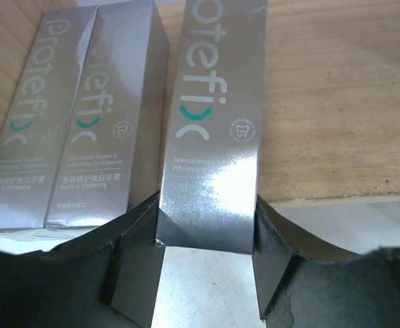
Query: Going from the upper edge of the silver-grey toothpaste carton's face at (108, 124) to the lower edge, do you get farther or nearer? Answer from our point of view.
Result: nearer
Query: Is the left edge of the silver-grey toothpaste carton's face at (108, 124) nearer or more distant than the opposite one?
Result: more distant
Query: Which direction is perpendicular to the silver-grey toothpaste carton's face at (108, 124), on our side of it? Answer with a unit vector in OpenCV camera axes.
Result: x=-0.14, y=-0.41, z=-0.90
